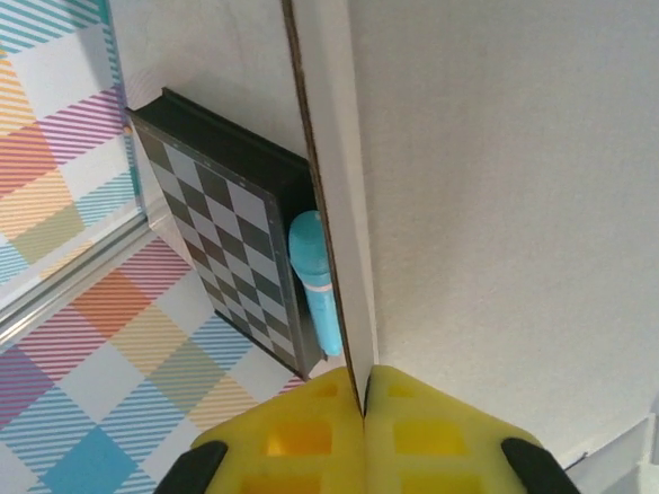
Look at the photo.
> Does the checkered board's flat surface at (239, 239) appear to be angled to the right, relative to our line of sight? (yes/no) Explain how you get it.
Normal (right, down, forward): [-0.61, 0.63, -0.47]
Result: no
